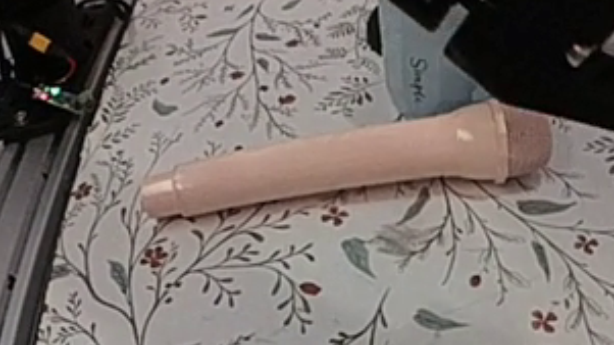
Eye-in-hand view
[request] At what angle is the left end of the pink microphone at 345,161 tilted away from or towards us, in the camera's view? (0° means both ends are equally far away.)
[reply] away by 2°
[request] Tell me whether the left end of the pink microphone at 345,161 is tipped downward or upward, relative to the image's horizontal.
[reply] down
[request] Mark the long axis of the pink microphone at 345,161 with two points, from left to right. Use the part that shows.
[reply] 141,203 and 552,134
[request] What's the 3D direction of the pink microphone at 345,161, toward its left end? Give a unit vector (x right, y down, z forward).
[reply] x=-0.98, y=0.17, z=0.09
